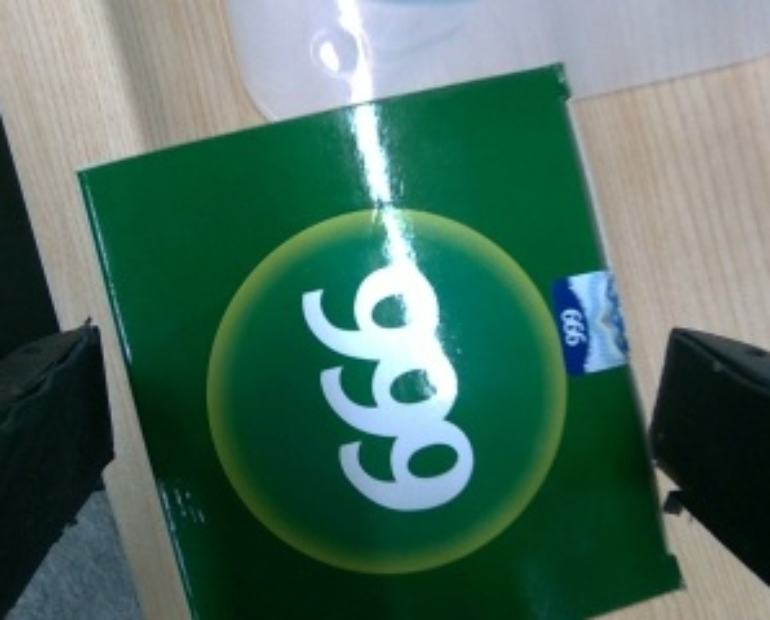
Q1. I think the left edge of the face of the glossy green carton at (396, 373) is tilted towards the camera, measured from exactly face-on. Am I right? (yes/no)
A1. Yes.

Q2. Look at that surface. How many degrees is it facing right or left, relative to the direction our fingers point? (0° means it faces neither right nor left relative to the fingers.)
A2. Right by 3°.

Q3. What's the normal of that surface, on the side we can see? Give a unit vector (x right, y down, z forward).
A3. (0.16, 0.00, -0.99)

